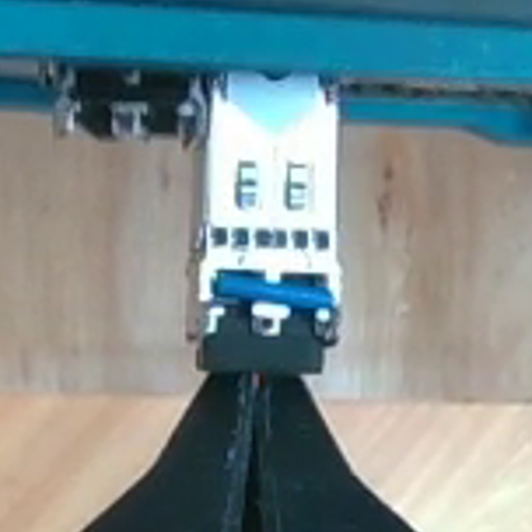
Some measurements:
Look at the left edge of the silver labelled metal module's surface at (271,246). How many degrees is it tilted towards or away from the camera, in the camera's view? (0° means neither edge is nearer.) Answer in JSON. {"direction": "towards", "degrees": 10}
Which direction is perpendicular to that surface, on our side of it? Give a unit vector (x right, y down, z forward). x=0.18, y=0.01, z=-0.98
